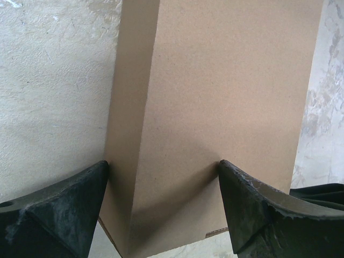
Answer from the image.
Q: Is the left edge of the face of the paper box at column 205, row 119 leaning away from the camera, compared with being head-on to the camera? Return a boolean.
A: false
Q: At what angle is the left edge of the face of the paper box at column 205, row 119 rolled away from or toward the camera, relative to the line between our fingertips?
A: 32 deg toward the camera
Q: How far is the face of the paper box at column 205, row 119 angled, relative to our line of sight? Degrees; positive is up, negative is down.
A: -8
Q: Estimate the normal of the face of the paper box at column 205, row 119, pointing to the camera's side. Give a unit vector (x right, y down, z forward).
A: x=0.54, y=0.14, z=-0.83
